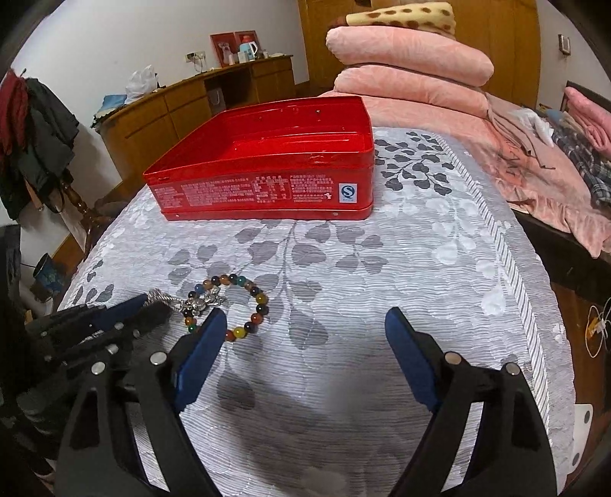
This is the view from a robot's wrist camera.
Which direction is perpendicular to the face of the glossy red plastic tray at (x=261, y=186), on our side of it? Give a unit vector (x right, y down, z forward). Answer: x=-0.16, y=0.73, z=-0.66
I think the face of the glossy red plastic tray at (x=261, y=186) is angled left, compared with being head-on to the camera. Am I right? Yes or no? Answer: yes
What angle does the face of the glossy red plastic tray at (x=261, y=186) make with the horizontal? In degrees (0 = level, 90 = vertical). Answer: 89 degrees
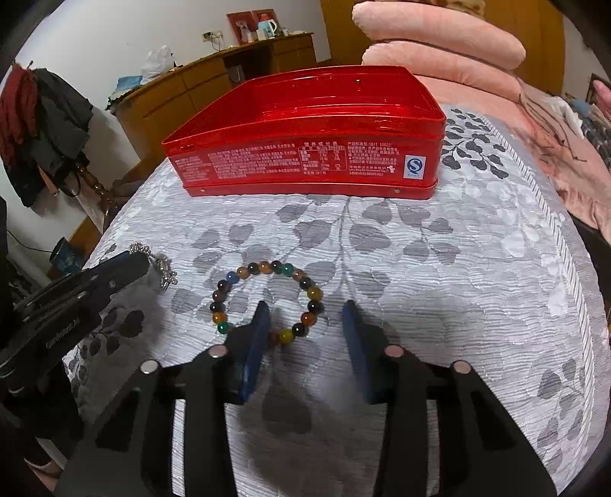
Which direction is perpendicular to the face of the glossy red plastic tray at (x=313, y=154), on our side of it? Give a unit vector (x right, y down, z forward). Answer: x=-0.23, y=0.79, z=-0.57
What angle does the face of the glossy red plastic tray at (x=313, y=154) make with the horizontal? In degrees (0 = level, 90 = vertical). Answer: 89 degrees
